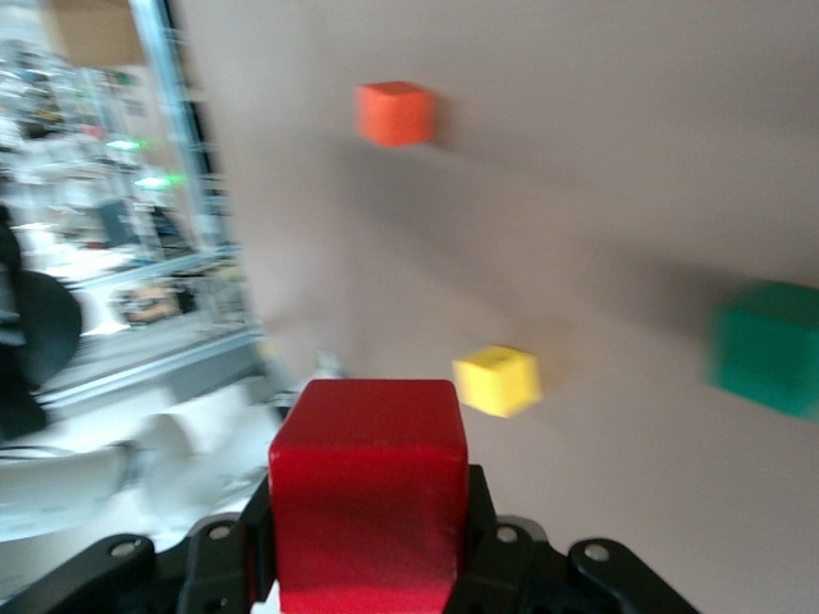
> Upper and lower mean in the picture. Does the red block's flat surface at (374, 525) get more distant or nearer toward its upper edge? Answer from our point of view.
nearer
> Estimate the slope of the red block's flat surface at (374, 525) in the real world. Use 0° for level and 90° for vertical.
59°
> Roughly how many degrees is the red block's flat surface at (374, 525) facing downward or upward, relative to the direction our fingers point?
2° down
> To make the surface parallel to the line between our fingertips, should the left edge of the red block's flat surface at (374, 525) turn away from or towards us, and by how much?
turn it 1° towards us
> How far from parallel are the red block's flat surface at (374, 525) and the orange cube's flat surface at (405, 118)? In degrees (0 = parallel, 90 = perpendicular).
43°
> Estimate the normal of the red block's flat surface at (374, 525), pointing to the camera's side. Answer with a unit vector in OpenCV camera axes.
x=-0.01, y=0.14, z=-0.99
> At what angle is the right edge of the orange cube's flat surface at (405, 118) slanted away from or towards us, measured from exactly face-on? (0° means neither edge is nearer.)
32° away
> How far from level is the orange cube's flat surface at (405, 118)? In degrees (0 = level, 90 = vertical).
88°
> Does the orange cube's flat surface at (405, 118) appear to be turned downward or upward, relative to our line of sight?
down
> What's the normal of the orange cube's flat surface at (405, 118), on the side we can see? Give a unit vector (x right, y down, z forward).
x=0.52, y=0.53, z=-0.67
